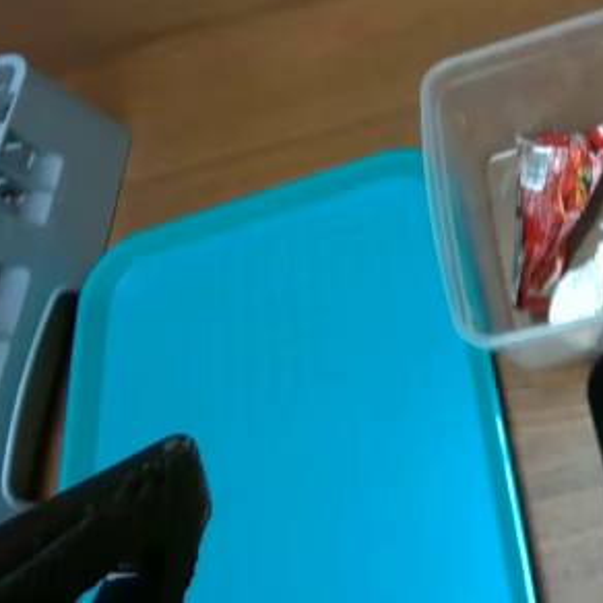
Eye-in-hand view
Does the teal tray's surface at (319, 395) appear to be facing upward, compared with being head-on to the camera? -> yes
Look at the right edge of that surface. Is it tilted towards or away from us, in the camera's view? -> towards
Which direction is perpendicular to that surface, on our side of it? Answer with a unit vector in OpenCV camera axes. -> x=-0.50, y=-0.33, z=-0.80
